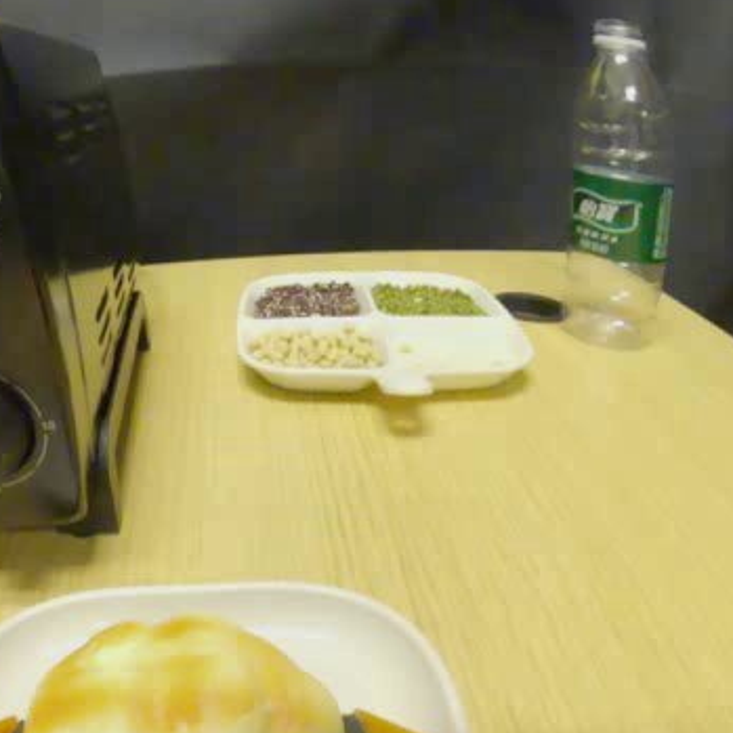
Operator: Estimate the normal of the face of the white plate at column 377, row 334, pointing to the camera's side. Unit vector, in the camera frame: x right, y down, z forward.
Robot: x=0.00, y=-0.88, z=-0.48
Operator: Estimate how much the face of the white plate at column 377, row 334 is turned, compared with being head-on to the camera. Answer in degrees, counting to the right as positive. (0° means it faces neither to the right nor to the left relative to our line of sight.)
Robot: 0
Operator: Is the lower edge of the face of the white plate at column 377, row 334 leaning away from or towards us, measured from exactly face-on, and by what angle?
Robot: Towards us by 64°
